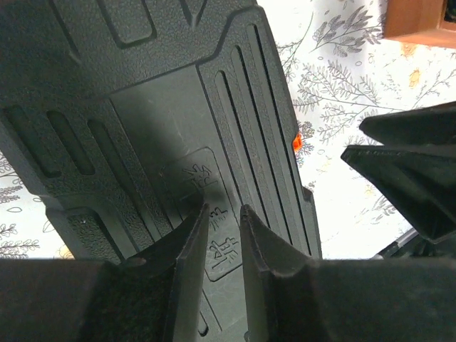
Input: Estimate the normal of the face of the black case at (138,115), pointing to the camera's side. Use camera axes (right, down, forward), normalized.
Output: (0.43, 0.26, -0.86)
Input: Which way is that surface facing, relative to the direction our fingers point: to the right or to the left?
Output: Right
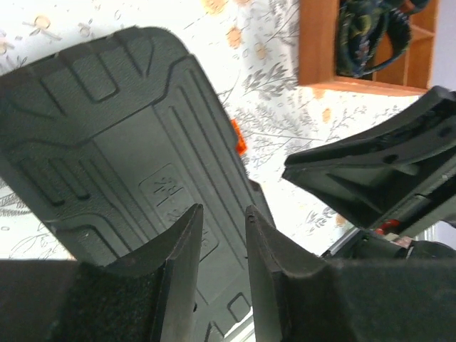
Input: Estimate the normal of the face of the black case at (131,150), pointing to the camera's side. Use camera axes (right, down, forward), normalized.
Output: (0.57, 0.12, -0.81)
